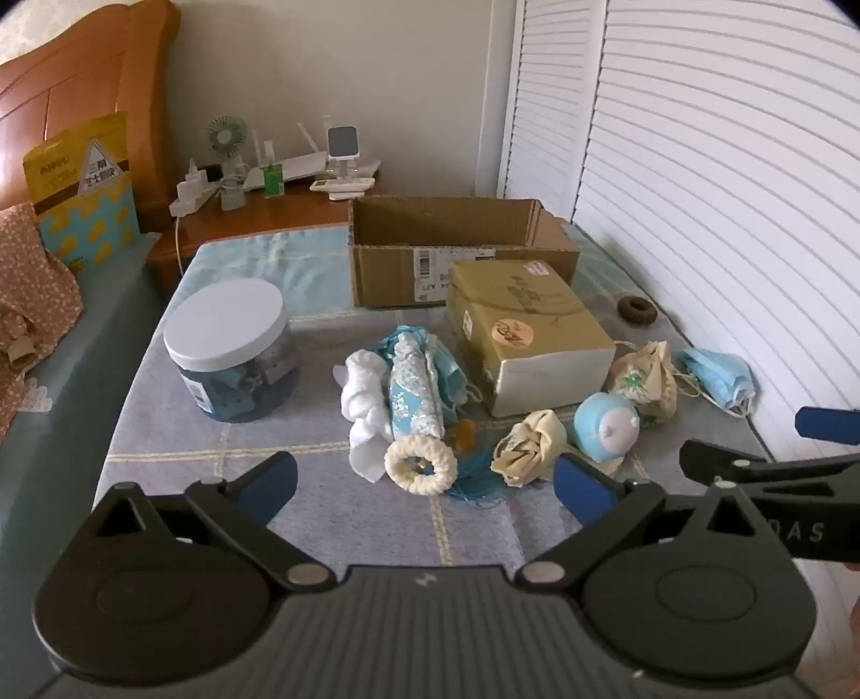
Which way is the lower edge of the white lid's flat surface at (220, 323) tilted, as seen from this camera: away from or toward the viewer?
toward
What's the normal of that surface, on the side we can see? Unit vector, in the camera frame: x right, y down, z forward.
[0.04, -0.73, -0.68]
